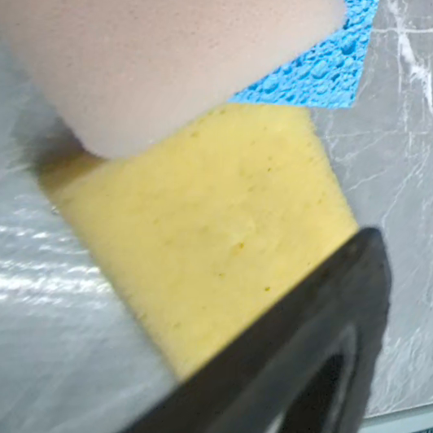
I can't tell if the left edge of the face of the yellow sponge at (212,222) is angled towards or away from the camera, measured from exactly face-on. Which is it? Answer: Towards.
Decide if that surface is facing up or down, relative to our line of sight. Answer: Down.
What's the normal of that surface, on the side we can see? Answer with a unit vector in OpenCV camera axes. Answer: (0.43, 0.36, -0.82)
